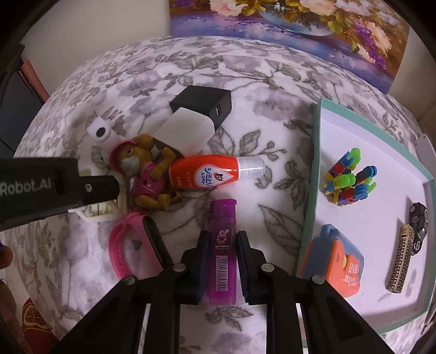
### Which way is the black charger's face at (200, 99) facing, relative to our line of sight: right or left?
Left.

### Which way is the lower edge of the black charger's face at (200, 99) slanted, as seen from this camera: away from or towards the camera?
Towards.

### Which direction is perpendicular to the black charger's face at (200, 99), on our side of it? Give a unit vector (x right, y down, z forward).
(-0.14, -0.45, -0.88)

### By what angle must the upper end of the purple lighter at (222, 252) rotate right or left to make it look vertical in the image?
Turn it 1° left.

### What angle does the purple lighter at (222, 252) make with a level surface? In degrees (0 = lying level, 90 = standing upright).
1°.

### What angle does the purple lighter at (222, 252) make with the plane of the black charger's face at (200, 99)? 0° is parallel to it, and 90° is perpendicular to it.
3°.

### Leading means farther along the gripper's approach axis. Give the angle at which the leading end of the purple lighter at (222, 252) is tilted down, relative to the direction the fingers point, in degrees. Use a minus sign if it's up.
-57

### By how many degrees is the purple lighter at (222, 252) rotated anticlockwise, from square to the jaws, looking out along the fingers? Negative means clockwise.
-1

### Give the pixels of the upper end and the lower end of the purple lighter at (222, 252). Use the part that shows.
(222, 198) and (221, 305)

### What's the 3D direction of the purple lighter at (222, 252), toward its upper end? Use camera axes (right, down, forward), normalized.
(0.02, -0.92, 0.40)

